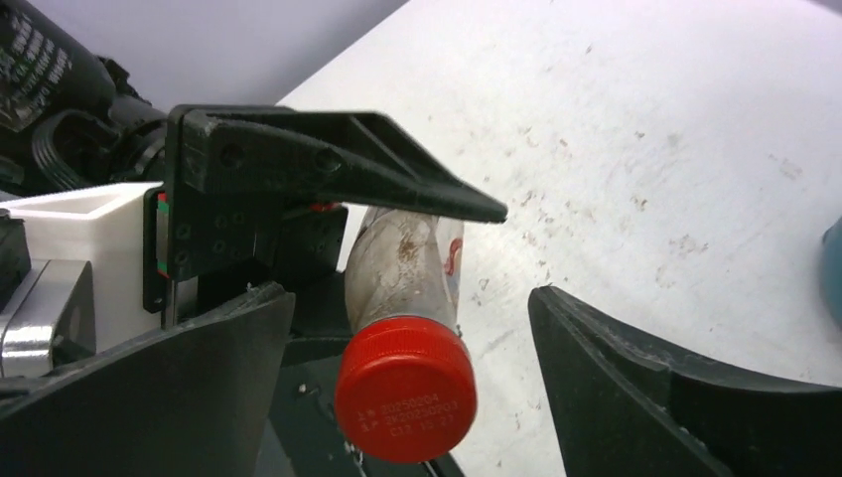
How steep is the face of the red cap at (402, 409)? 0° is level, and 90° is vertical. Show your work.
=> Normal (right, down, forward): (0.00, 0.32, -0.95)
Up: (-0.26, -0.36, -0.90)
Result: 43 degrees
